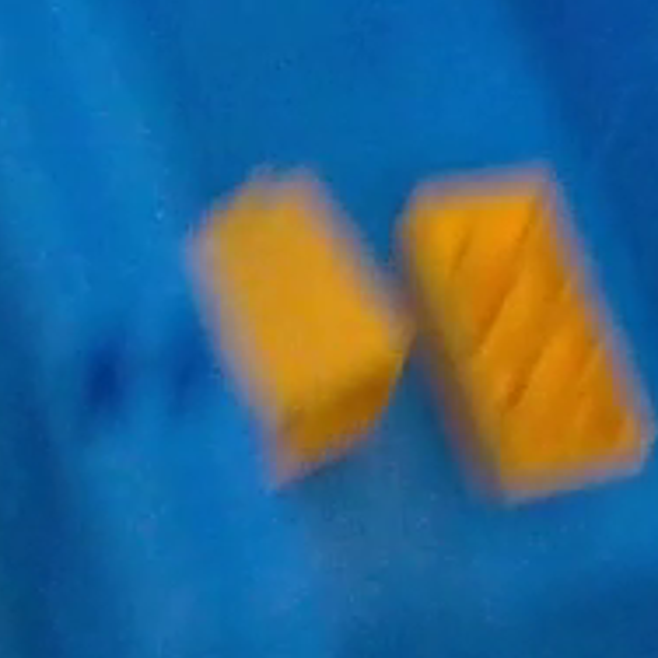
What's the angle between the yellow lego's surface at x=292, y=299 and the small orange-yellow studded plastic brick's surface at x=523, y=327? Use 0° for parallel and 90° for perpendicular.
4°
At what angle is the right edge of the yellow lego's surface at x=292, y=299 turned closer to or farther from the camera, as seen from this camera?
farther from the camera by 12°
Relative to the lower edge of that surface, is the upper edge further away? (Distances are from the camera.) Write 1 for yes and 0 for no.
1
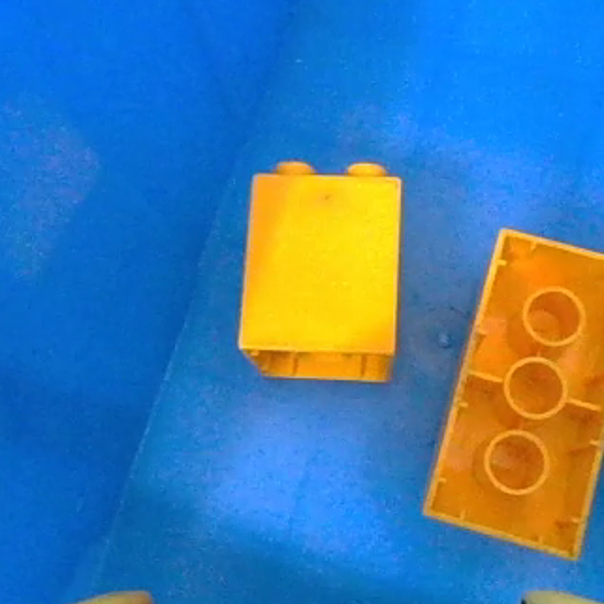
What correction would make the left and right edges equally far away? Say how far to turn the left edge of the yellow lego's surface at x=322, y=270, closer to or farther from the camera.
turn it closer to the camera by 3°
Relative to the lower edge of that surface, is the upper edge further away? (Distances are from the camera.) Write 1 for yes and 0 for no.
1
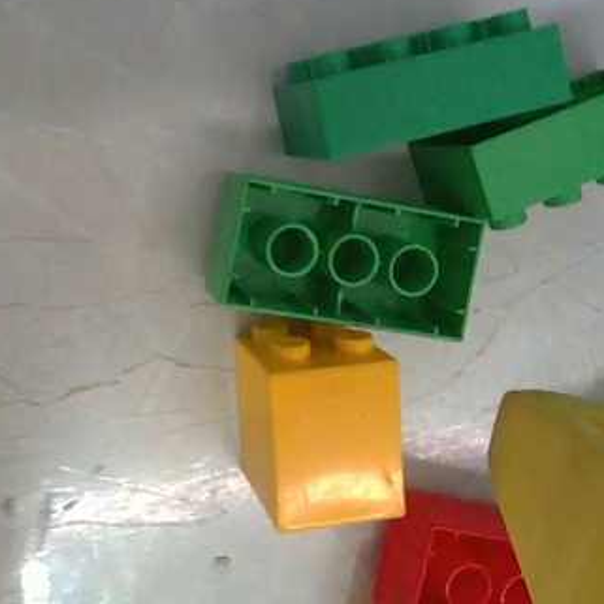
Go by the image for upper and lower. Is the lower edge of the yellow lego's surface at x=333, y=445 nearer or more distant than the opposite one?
more distant
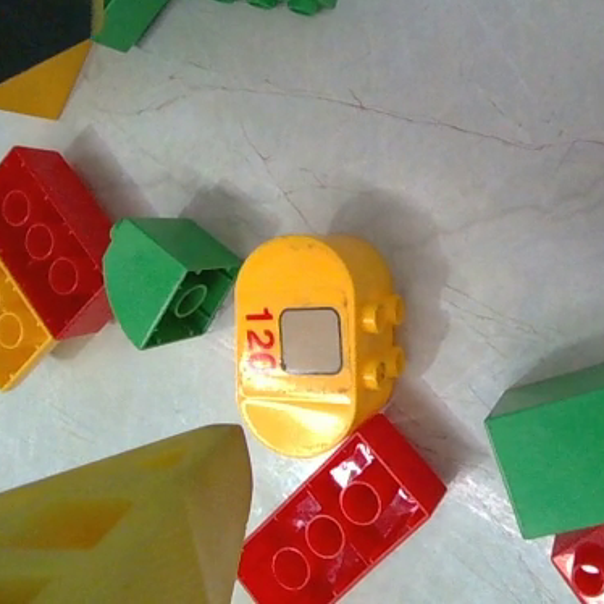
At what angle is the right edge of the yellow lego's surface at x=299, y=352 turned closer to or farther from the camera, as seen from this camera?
closer to the camera by 28°
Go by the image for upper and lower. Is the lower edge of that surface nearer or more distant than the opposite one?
more distant
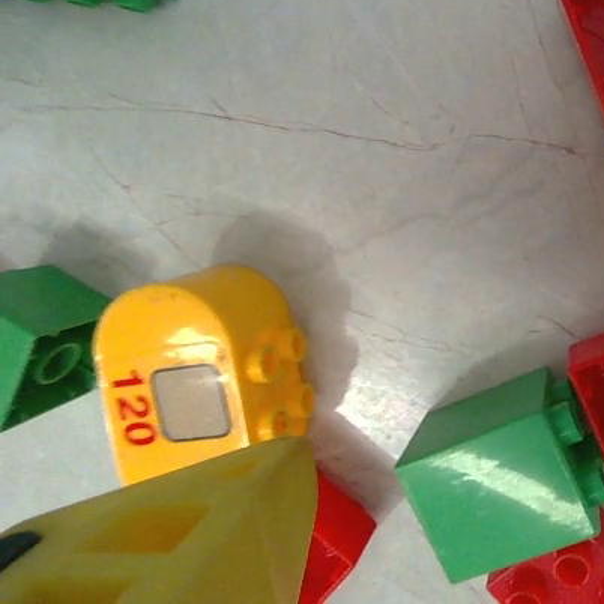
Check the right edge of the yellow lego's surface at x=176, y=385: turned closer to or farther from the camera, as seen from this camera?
closer to the camera
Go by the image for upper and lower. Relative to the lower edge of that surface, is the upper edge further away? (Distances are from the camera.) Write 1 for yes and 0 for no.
0
